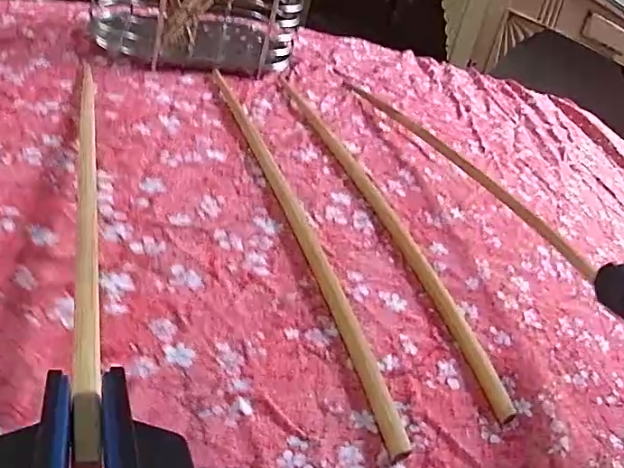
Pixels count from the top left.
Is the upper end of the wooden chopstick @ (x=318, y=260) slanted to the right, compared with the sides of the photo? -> No.
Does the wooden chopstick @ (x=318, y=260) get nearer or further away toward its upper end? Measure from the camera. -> Further away.
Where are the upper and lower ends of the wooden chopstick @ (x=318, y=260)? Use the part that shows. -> (x=214, y=71) and (x=402, y=458)
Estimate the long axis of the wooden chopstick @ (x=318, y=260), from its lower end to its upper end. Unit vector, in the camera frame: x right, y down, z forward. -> x=-0.34, y=-0.64, z=0.69
